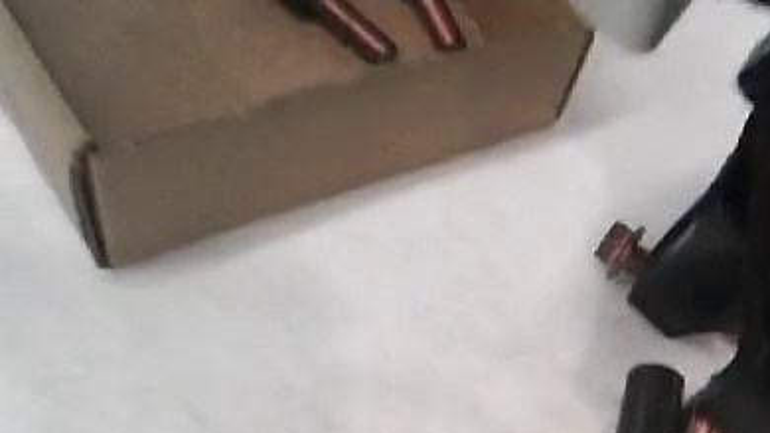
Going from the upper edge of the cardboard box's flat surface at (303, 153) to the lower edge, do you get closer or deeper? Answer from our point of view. deeper
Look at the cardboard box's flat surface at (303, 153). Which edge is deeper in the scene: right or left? right
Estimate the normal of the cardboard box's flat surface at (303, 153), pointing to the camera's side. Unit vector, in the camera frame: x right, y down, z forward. (0.49, 0.66, -0.57)
